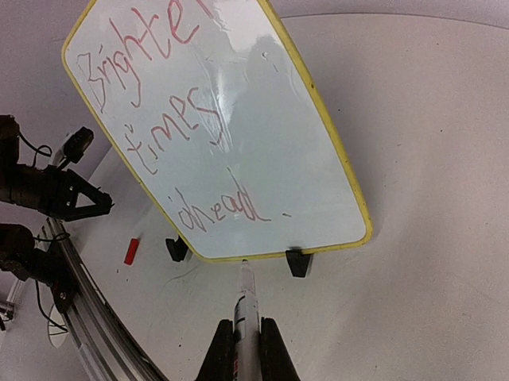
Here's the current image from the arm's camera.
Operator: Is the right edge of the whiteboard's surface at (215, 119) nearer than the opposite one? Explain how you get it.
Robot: Normal (right, down, forward): [-0.36, 0.57, -0.74]
Result: Yes
